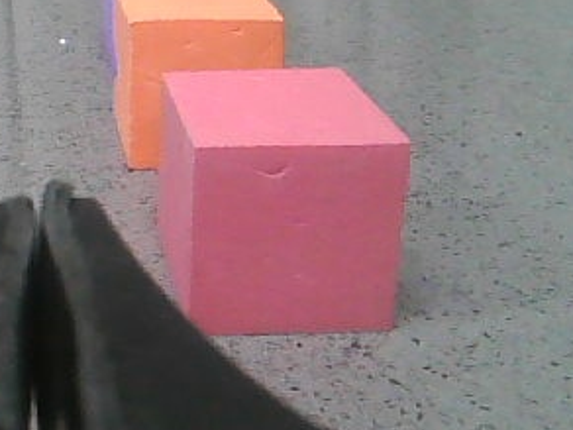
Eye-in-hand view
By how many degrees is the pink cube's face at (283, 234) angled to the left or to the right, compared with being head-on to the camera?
To the right by 14°

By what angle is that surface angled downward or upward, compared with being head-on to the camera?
Downward by 31°

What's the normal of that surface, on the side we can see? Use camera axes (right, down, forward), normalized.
[0.22, 0.48, -0.85]

